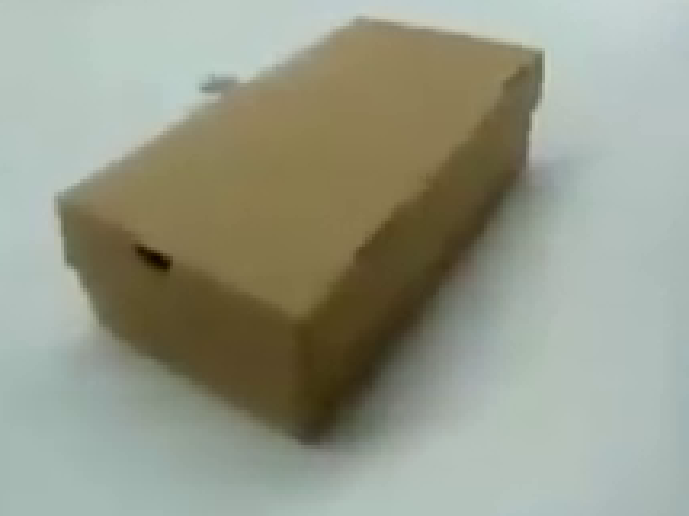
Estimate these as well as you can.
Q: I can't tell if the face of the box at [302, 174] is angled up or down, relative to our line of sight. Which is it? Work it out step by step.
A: Normal (right, down, forward): [-0.03, -0.77, -0.64]
Result: up
